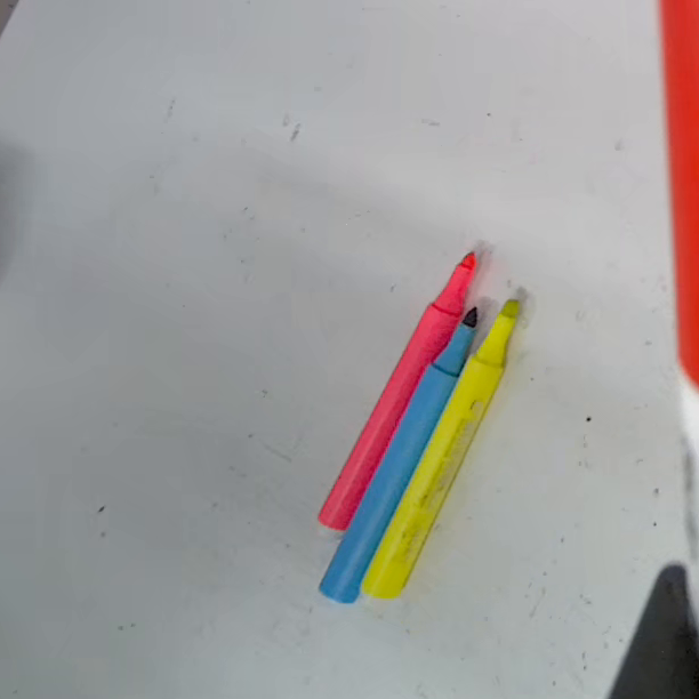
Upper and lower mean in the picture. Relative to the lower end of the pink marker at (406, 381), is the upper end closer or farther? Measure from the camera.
closer

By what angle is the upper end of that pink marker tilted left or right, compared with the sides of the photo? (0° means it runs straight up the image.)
right by 29 deg

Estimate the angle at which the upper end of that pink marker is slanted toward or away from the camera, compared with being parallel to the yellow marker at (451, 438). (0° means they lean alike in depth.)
0 deg

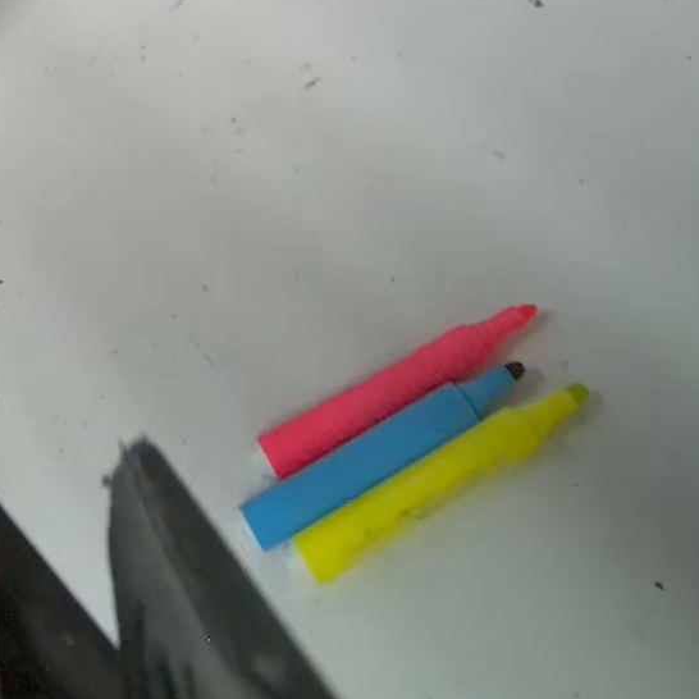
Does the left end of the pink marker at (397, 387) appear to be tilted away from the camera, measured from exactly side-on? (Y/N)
N

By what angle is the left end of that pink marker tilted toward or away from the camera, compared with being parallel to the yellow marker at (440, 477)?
0 deg

